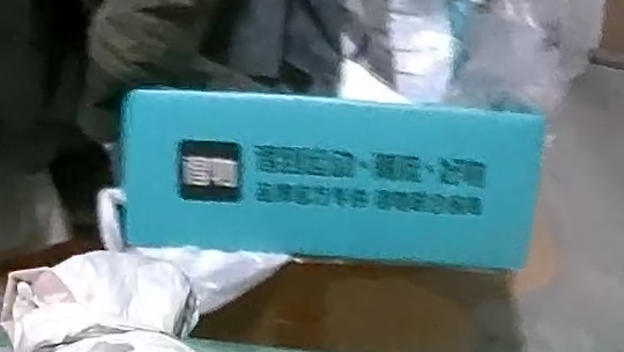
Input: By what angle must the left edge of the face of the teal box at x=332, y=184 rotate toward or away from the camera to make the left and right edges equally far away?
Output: Turn it 1 deg away from the camera
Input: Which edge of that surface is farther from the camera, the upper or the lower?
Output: Lower
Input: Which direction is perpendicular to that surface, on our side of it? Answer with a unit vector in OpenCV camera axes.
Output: [-0.01, 0.28, -0.96]
